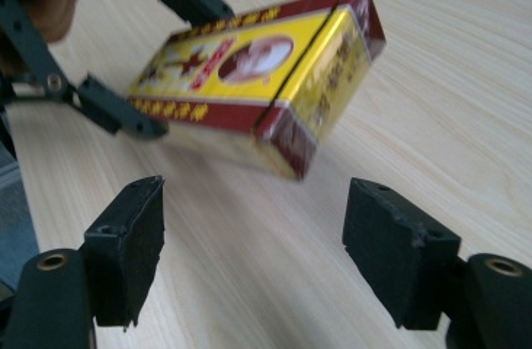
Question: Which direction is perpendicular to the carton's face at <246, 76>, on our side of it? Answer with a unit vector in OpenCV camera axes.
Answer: (-0.49, -0.51, -0.71)

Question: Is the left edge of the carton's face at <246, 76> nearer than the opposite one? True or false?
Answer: false

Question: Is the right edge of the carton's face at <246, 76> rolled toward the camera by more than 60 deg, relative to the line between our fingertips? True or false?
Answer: false

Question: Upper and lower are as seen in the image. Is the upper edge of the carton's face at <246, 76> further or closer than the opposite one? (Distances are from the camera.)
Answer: further

